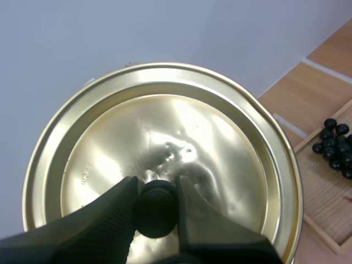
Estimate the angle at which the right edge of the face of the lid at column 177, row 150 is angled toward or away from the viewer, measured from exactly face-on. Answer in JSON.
{"direction": "toward", "degrees": 3}

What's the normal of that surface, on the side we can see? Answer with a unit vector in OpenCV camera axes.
(-0.07, -0.06, -1.00)

